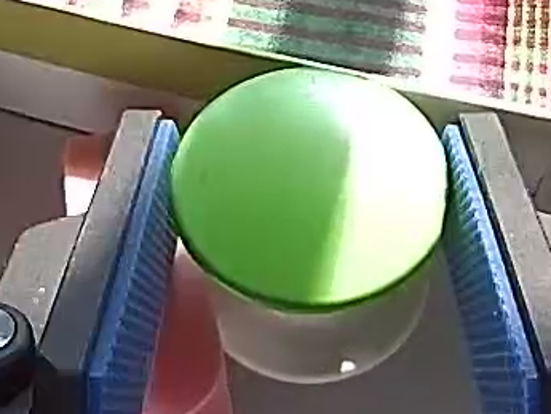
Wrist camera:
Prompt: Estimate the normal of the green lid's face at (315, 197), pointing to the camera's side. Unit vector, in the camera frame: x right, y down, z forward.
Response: x=-0.01, y=-0.41, z=-0.91

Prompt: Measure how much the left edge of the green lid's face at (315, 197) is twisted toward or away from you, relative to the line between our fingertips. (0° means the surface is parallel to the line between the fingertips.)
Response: 0°.

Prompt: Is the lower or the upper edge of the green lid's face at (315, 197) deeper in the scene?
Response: The upper edge.

